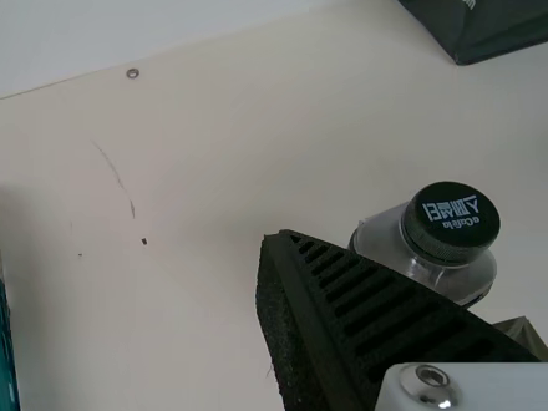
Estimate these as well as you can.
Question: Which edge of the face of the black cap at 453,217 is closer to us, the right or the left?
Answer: the left edge

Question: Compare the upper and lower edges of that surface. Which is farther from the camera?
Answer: the upper edge

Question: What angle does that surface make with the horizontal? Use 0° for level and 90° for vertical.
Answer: 1°

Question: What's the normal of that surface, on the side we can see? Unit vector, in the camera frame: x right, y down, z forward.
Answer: x=0.08, y=-0.50, z=-0.86

